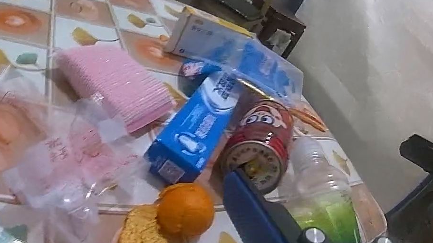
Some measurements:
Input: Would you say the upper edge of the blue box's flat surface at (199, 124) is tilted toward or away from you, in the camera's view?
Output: Away
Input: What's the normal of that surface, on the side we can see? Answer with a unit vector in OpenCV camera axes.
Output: (0.52, -0.68, -0.51)
